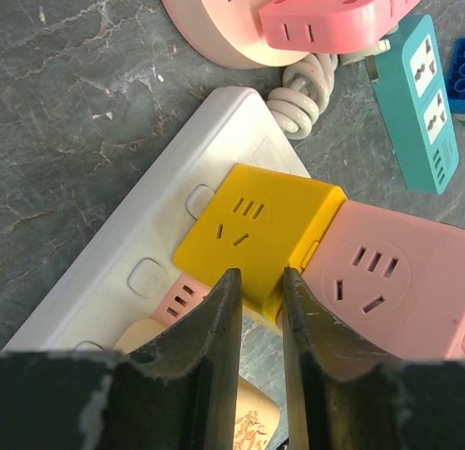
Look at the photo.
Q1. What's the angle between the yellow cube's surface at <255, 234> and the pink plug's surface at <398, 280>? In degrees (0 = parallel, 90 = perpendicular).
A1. 5 degrees

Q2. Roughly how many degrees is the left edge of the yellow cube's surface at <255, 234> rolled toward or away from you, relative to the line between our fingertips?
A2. Away by 31 degrees

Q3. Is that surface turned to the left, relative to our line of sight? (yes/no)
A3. Yes

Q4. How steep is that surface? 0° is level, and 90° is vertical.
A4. 88 degrees

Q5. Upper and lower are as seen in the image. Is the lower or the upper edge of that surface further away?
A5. Upper

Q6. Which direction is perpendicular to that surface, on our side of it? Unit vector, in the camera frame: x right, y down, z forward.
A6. [-0.57, -0.46, -0.68]

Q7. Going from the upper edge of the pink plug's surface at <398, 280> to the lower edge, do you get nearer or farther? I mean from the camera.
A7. Nearer

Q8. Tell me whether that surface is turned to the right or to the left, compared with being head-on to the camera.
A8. Left

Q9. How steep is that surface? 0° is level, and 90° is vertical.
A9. 83 degrees

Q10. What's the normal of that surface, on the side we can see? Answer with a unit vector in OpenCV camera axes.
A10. [-0.50, -0.44, -0.74]

